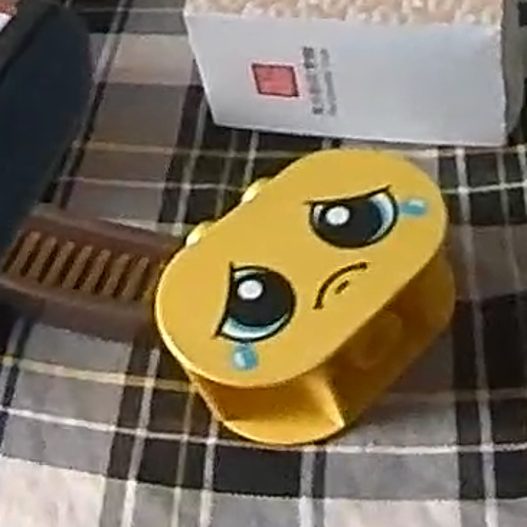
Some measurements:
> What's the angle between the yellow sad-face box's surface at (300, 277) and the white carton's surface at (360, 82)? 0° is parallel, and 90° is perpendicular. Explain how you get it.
Normal (right, down, forward): [-0.18, -0.53, -0.83]
Other normal: [-0.26, 0.78, -0.57]
Result: 84°
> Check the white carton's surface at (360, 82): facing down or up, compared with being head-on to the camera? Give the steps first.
Normal (right, down, forward): [-0.26, 0.78, -0.57]
Result: down
